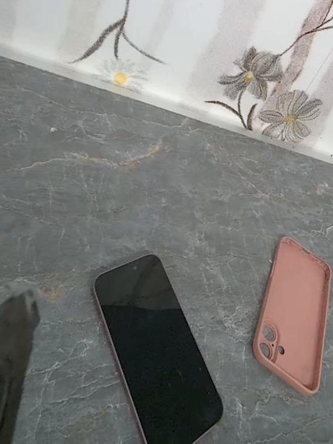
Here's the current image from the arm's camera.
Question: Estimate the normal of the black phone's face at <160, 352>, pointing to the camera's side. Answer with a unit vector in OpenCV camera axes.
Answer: x=0.31, y=-0.48, z=-0.82

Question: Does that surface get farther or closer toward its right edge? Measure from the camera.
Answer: Farther

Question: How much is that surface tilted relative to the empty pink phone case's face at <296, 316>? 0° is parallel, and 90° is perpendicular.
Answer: 2 deg

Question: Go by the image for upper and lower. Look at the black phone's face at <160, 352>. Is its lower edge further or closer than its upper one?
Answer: Closer

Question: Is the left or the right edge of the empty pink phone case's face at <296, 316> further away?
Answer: The right edge

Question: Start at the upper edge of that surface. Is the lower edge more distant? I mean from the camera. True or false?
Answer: False

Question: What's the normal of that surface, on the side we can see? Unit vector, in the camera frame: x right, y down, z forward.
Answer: x=0.31, y=-0.52, z=-0.80

